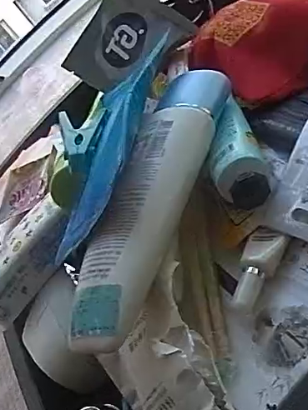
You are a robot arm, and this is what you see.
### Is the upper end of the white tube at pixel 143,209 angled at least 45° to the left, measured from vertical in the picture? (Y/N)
N

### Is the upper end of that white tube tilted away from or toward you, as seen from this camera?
away

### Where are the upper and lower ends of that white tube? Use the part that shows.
212,69 and 91,357

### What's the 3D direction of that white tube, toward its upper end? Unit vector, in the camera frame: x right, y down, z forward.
(0.34, -0.83, 0.45)

